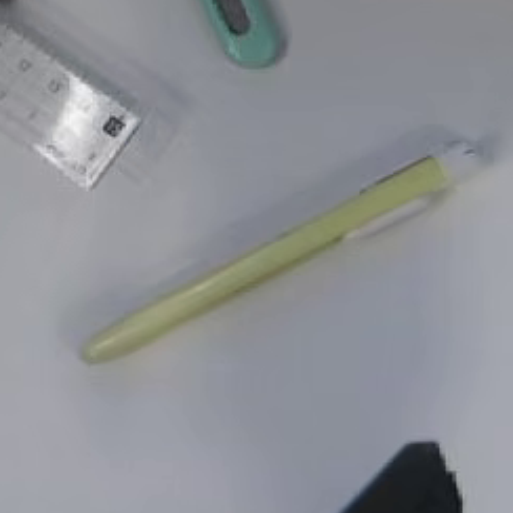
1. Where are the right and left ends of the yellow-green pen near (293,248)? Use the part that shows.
(480,151) and (83,358)
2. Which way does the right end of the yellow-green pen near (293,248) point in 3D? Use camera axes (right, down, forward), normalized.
(0.85, -0.47, -0.24)
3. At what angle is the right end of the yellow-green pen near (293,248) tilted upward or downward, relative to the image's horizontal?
up by 28 degrees
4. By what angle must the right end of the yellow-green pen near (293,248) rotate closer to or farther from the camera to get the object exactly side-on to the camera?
turn it farther from the camera by 12 degrees
